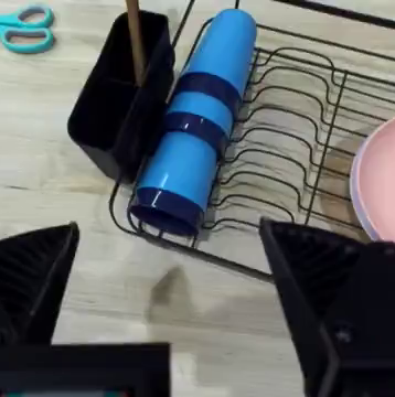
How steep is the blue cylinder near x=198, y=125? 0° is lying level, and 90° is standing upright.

2°.

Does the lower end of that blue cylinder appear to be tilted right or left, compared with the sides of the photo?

Left.

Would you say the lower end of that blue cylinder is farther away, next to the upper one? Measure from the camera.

No.

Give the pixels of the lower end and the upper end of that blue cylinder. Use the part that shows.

x=160, y=229 and x=240, y=10

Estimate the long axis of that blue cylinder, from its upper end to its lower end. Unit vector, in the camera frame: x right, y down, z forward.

[-0.31, 0.90, -0.31]

